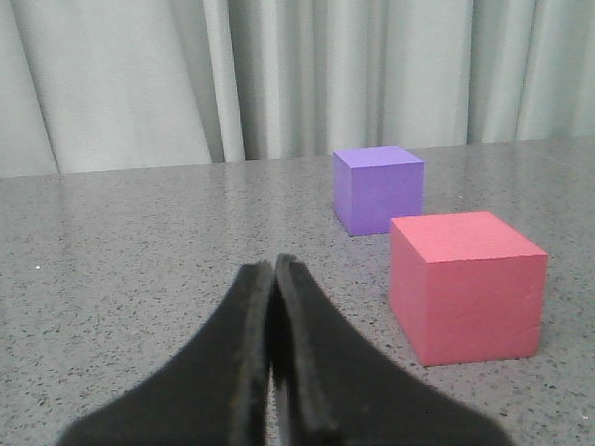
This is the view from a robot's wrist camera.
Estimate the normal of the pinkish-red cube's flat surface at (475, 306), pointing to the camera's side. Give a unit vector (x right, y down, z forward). (0.10, 0.37, -0.92)
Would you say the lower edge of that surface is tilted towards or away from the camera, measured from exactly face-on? away
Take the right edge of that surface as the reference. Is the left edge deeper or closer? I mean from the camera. closer
